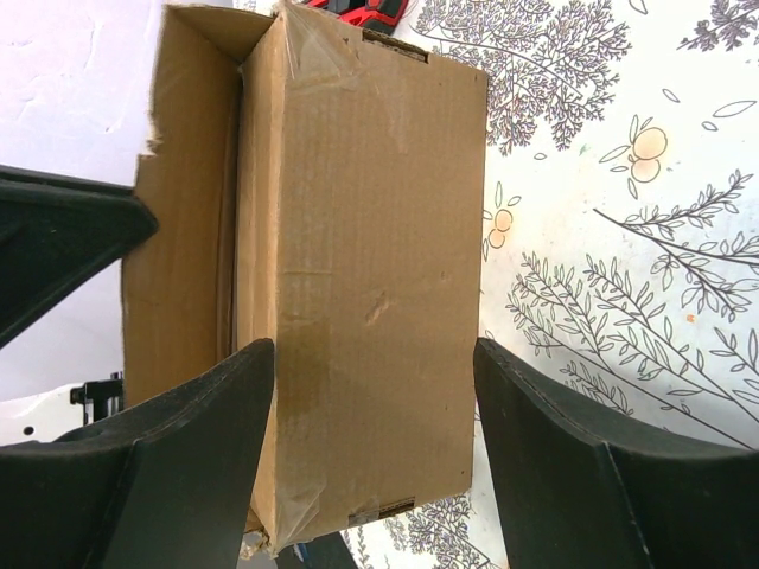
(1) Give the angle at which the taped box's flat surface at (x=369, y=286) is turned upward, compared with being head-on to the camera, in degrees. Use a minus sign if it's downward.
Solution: -4
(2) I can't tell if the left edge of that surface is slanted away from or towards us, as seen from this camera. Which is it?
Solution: towards us
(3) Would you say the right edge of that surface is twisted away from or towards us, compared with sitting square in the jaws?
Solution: away from us
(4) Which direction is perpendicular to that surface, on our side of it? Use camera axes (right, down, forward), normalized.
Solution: [0.55, 0.05, -0.84]
